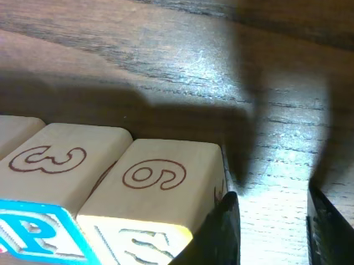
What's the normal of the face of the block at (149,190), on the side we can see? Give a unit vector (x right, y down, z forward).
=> (-0.16, -0.75, -0.64)
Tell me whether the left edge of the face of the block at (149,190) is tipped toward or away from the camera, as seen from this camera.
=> Away
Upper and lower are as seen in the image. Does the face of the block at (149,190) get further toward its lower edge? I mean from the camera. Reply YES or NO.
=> NO
